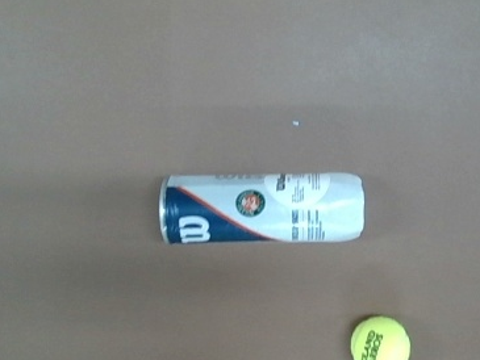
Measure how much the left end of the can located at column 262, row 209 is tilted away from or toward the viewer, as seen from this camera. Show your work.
Ends: left column 159, row 211; right column 363, row 208
Axis, right to left (right, down, forward): x=-1.00, y=0.02, z=0.08
Result: Away by 2 degrees
